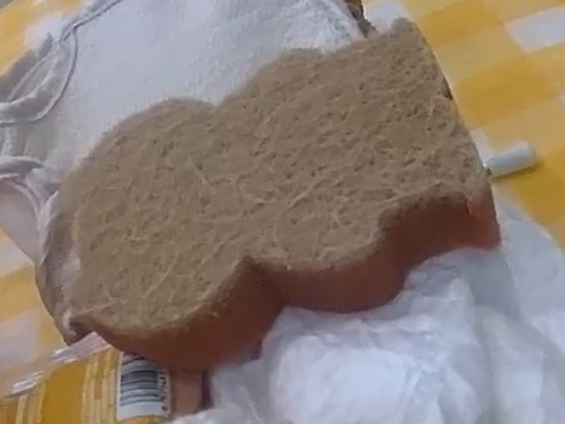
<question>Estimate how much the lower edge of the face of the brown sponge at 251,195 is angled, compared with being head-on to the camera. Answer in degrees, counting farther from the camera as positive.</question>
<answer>-34</answer>
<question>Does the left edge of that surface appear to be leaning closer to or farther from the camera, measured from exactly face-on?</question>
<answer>Farther from the camera</answer>
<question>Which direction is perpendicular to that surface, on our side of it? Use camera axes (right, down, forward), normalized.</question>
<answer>[-0.35, -0.50, -0.79]</answer>
